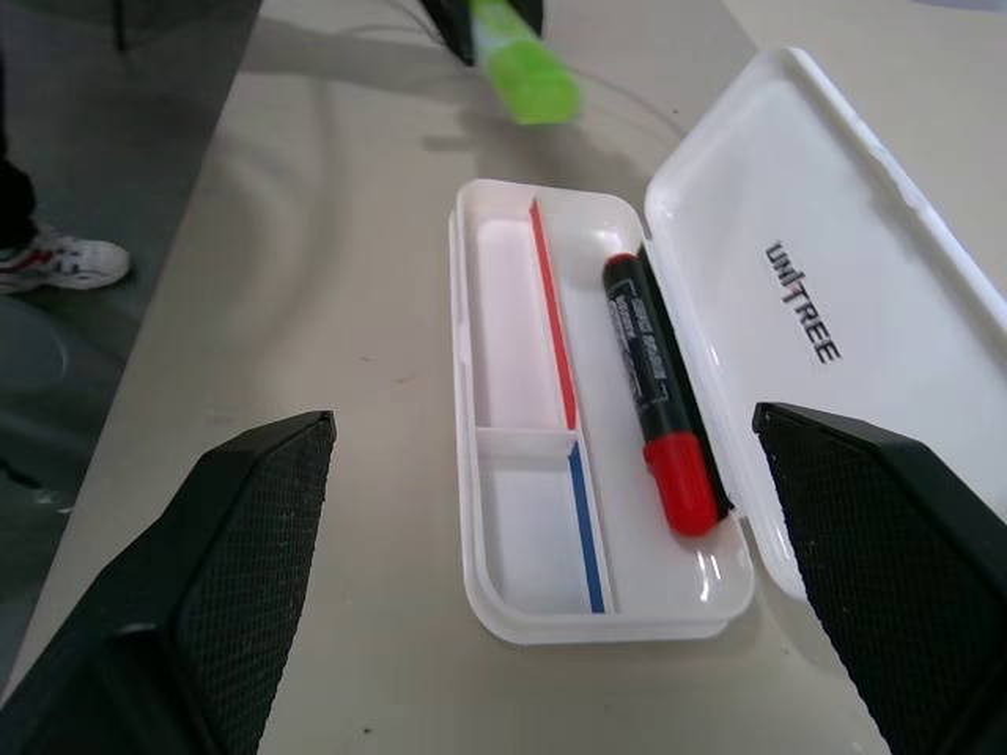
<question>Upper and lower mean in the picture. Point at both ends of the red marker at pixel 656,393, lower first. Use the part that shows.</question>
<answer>698,536 and 615,256</answer>
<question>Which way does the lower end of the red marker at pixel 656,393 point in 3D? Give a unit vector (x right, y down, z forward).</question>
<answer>(0.11, 0.82, -0.56)</answer>
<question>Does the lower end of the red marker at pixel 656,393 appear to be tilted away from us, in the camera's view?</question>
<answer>Nope.</answer>
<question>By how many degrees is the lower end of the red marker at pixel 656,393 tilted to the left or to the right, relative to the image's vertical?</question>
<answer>17° right.</answer>
